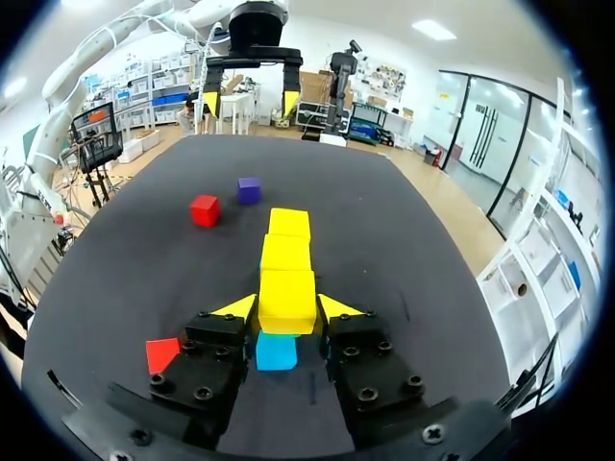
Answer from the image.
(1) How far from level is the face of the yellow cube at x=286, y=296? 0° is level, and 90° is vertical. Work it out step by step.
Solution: Normal (right, down, forward): [0.11, -0.74, -0.66]
Up: [0.17, -0.74, -0.65]
Result: 3°.
